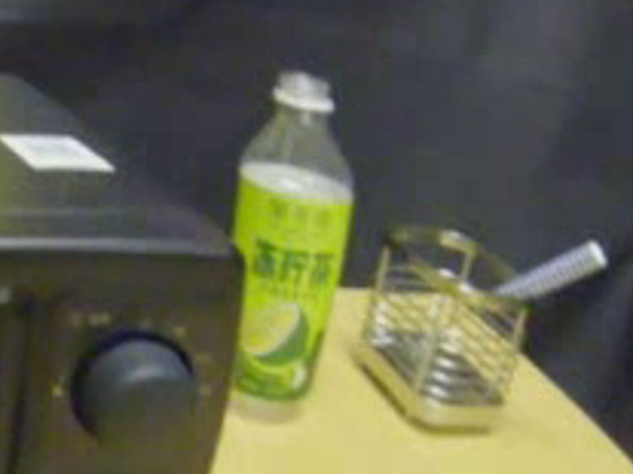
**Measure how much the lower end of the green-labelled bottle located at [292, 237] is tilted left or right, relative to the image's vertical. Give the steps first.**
Ends: lower [272, 404]; upper [293, 70]
Result: Left by 4 degrees.

